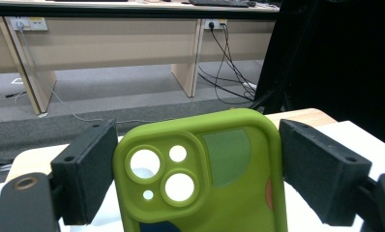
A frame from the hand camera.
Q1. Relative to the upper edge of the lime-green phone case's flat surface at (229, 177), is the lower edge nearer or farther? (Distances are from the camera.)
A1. Farther.

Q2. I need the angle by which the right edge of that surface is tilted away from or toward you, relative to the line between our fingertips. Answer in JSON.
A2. {"direction": "away", "degrees": 1}

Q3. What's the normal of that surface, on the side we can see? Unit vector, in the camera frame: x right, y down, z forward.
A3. (0.08, 0.11, -0.99)

